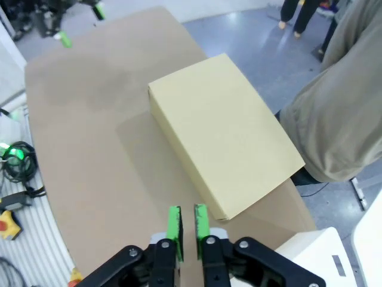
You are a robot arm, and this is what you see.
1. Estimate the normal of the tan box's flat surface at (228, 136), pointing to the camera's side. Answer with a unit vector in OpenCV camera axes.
(0.07, -0.35, -0.93)
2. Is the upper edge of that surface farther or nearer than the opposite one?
farther
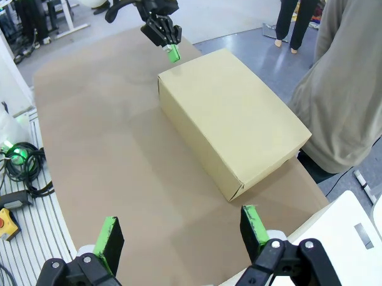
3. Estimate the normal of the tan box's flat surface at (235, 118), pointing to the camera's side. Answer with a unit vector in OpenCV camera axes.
(0.04, -0.51, -0.86)
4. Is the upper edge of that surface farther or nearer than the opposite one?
farther
